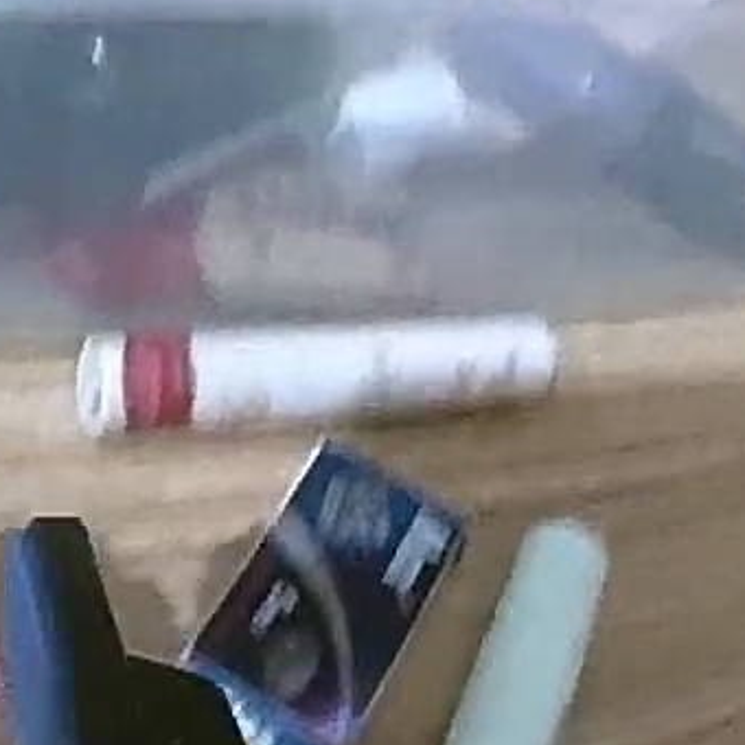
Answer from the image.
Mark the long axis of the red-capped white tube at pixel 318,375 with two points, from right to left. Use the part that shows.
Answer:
562,354 and 72,392
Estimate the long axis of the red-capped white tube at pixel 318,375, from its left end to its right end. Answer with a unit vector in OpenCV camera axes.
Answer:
[0.88, -0.06, 0.48]
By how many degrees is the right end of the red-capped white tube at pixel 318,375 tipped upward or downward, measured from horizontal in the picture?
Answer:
Up by 5°
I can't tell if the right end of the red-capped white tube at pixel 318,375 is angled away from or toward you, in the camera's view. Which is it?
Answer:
Away
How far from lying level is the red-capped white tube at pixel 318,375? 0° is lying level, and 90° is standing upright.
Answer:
0°
